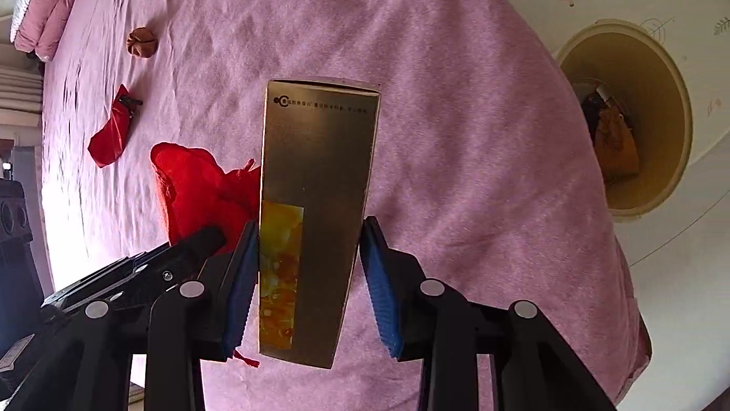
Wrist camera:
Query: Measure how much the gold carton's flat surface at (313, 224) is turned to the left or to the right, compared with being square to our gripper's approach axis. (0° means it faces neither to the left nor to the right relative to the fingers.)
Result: 12° left
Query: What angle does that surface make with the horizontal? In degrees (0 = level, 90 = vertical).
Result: 29°
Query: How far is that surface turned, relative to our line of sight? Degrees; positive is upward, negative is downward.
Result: -28
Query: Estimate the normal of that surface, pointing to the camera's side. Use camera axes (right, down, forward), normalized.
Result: (-0.04, 0.41, -0.91)
